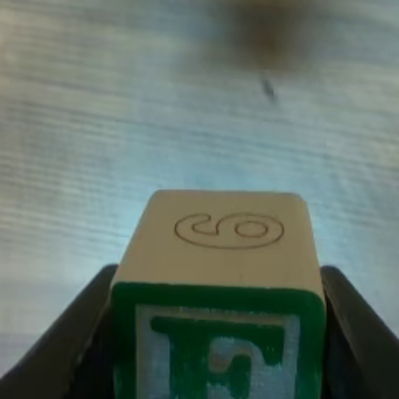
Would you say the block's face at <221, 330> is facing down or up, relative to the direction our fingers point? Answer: Up
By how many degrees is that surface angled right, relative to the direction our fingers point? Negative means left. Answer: -3
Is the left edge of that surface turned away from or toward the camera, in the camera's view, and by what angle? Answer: 3 degrees away from the camera
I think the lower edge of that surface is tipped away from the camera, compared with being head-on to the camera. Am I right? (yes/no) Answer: Yes
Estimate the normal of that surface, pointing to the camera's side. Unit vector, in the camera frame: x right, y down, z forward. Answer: [-0.09, 0.36, -0.93]
